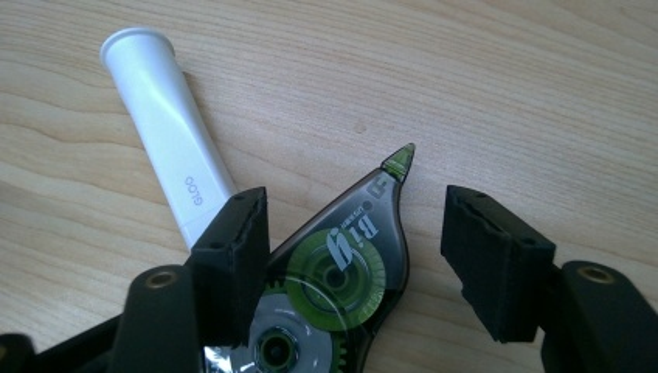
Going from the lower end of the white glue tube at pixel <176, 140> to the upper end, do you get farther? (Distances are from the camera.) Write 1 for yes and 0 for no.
1
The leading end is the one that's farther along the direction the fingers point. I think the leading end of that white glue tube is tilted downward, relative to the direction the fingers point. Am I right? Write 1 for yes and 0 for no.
0
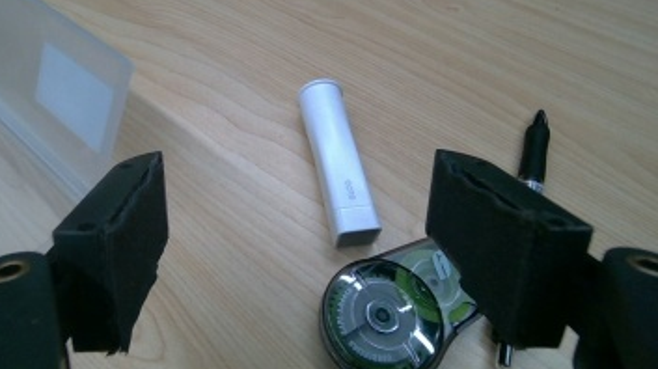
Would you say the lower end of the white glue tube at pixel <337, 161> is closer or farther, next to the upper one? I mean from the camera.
closer
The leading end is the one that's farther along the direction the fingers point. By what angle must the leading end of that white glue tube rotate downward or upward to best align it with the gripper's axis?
turn it down by 37°
